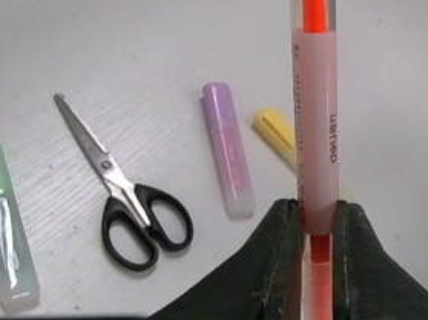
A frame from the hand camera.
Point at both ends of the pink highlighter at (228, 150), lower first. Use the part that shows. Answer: (241, 218) and (215, 82)
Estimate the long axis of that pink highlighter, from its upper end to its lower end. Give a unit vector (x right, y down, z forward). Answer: [0.17, 0.94, -0.30]
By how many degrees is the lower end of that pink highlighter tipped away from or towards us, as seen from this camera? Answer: 18 degrees towards us
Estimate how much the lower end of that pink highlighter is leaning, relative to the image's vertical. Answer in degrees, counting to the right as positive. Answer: 11
